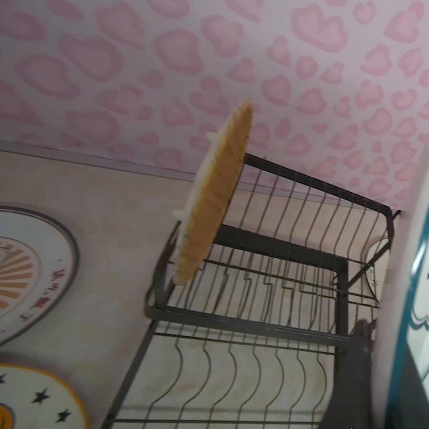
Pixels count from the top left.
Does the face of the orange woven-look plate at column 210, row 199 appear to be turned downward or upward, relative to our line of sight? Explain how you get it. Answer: Normal (right, down, forward): (0.92, 0.32, -0.20)
Result: Downward
